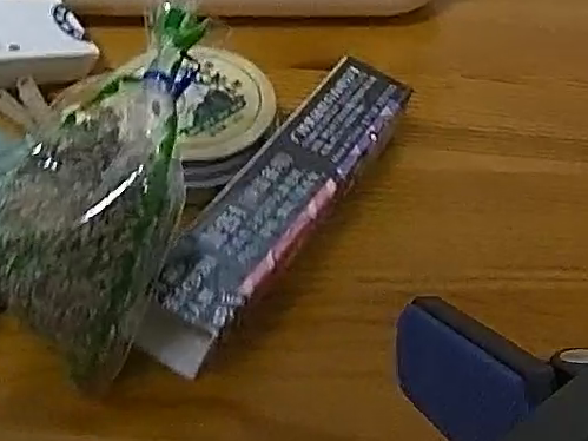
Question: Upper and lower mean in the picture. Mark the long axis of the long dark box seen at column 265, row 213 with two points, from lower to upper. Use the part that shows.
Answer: column 148, row 357 and column 379, row 65

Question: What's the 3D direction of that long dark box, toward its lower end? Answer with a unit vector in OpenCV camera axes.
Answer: [-0.47, 0.62, -0.63]

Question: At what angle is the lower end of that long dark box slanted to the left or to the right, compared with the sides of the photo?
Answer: left by 38 deg

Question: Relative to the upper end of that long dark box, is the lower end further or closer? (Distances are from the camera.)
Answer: closer

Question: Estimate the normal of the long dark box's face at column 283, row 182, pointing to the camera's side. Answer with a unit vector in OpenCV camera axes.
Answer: [0.15, -0.64, -0.75]

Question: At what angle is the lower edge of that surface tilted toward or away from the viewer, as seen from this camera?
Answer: toward by 43 deg

